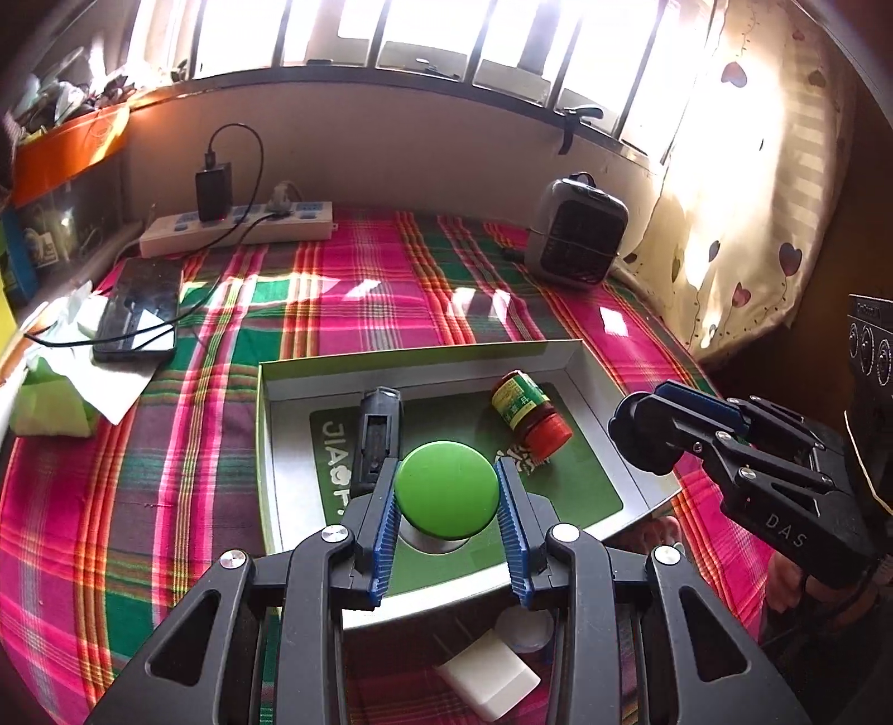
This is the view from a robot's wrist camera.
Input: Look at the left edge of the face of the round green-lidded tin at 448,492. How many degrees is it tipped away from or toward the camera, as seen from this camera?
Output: Toward the camera by 11 degrees.
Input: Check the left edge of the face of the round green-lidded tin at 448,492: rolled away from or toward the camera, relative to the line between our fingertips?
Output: Toward the camera.
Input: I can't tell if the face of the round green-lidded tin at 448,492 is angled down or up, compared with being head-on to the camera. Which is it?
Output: Up.
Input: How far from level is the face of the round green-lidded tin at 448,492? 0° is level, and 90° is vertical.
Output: 8 degrees.
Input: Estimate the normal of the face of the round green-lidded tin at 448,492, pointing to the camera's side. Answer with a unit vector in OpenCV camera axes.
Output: x=0.18, y=-0.62, z=-0.77
